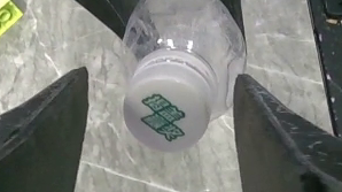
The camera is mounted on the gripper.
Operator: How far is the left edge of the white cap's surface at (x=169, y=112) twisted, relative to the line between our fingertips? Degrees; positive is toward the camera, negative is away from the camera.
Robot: -8
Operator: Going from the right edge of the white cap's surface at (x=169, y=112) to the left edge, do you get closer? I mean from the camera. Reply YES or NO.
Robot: NO
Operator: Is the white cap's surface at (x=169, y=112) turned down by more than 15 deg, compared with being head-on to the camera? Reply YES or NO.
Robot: YES
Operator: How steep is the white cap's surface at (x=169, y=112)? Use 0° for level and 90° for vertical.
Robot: 45 deg
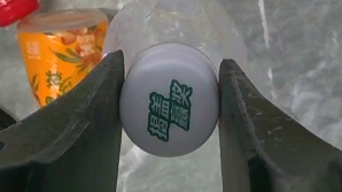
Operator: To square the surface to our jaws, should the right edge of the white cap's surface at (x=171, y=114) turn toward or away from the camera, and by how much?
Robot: turn it 2 deg toward the camera
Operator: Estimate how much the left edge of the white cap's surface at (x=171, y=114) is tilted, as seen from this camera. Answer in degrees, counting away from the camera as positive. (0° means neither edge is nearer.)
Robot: 1
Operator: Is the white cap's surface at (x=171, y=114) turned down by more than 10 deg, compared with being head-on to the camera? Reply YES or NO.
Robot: YES
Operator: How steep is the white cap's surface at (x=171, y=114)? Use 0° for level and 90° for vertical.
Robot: 2 deg
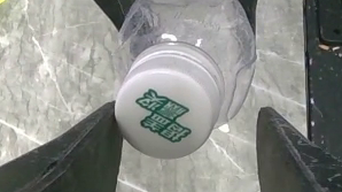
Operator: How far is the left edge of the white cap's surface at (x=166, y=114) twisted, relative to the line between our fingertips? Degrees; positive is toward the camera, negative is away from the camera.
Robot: -4
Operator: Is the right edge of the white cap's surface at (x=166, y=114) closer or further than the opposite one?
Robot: closer
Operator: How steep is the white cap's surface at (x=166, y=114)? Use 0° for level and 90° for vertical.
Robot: 47 deg
